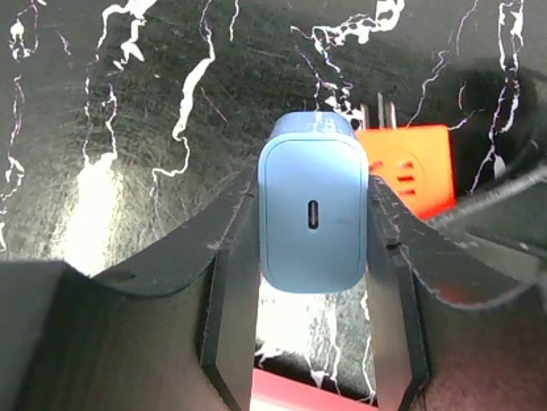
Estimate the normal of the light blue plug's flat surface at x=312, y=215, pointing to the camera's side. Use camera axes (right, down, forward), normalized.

(-0.05, 0.33, -0.94)

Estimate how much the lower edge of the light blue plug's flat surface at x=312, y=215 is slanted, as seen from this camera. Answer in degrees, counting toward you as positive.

-20

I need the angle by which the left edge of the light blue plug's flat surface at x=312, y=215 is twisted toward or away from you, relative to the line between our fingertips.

toward by 2 degrees

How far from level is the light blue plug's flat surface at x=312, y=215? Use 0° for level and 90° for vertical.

18 degrees

